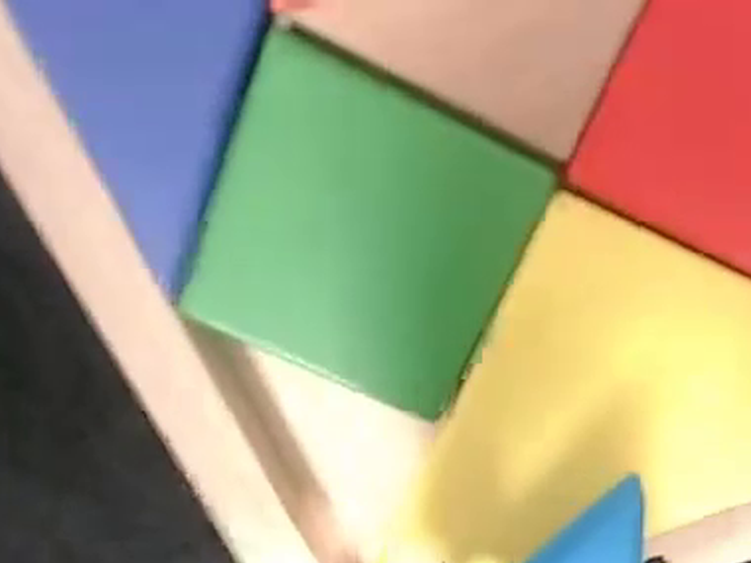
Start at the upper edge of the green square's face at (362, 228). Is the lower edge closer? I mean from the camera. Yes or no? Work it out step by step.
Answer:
Normal (right, down, forward): [-0.08, 0.25, -0.96]
Result: no
